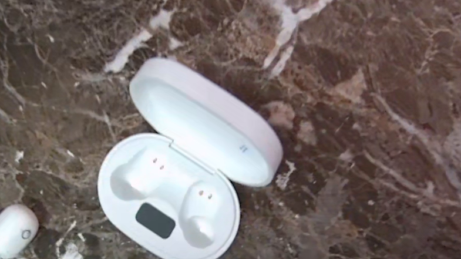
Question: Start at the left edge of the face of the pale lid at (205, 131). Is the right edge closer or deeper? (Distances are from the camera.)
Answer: Closer

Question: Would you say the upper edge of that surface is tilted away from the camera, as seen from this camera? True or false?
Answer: False

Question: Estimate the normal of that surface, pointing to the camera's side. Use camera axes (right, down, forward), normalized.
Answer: [-0.49, 0.76, -0.44]

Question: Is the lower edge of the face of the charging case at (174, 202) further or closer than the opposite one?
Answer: Closer

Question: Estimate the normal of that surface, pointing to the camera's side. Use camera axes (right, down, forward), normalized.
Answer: [0.16, -0.39, -0.90]

